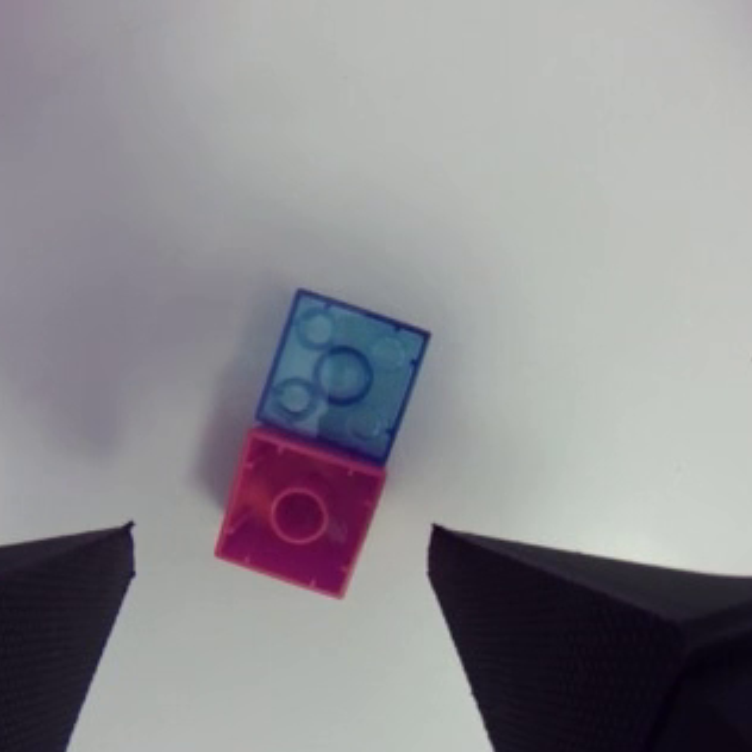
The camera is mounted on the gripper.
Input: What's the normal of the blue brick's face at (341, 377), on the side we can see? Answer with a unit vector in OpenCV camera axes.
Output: x=-0.01, y=0.01, z=-1.00
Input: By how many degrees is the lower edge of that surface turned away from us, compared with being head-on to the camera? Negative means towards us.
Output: 1
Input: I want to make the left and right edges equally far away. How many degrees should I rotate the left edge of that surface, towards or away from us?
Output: Turn it 4 degrees towards us
